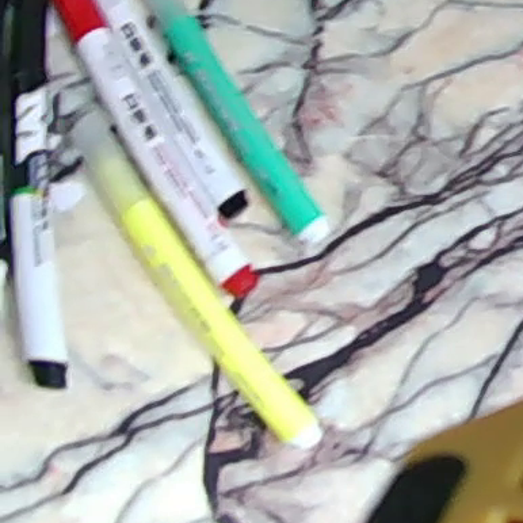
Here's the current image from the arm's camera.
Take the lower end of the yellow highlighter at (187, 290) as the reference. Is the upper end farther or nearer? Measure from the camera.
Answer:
farther
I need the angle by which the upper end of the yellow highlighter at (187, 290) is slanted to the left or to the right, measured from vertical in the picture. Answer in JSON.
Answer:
{"direction": "left", "degrees": 35}
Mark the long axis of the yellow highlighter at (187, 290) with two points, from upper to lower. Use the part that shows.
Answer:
(83, 120) and (312, 446)
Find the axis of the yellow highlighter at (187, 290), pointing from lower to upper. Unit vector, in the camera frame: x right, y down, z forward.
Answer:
x=-0.59, y=-0.80, z=0.12
